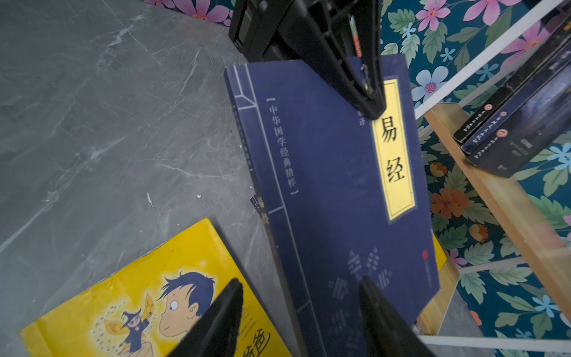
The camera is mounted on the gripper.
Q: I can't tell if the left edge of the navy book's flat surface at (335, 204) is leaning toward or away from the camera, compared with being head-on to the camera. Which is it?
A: Toward
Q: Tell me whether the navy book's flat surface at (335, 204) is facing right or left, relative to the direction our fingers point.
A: Right
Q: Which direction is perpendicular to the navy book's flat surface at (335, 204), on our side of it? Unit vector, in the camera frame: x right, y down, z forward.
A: x=0.45, y=-0.06, z=-0.89
